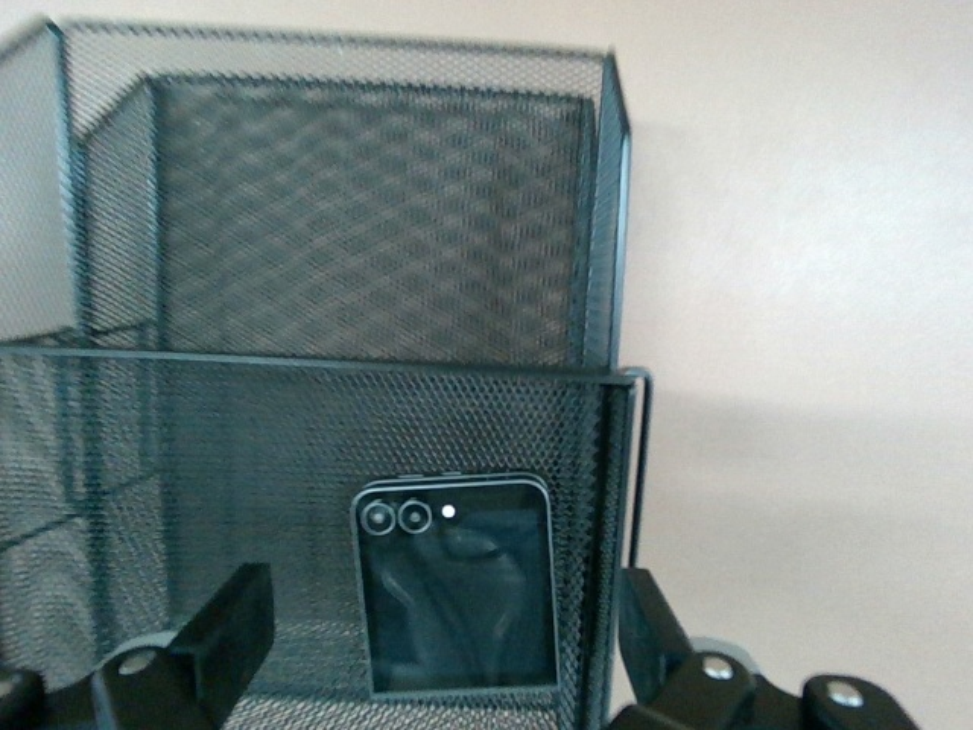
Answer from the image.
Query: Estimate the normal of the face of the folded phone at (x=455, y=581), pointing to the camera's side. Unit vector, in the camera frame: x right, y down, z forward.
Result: [-0.04, 0.11, -0.99]
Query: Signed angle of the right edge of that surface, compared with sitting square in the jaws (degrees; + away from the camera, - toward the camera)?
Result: -2
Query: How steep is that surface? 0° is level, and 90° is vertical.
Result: 3 degrees
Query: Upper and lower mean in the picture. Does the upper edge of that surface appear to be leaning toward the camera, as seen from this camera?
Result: yes
